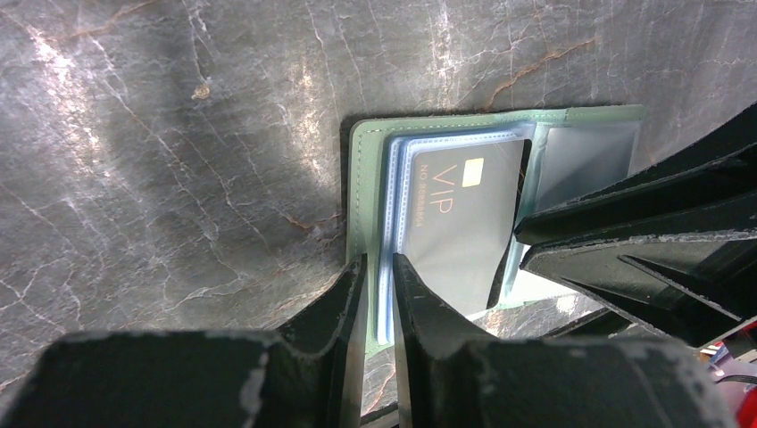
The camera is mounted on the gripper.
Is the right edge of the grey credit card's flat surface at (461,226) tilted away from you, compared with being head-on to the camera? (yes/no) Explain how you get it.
Normal (right, down, forward): x=0.42, y=0.39, z=-0.82
Result: yes
